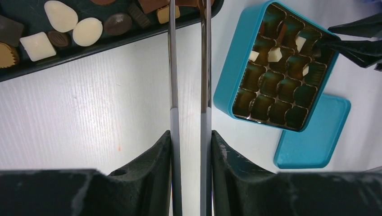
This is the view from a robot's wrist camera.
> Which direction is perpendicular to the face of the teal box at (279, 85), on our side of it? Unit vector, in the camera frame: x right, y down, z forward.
(0.30, 0.20, -0.93)
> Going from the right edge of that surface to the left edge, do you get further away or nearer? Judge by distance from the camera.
Nearer.
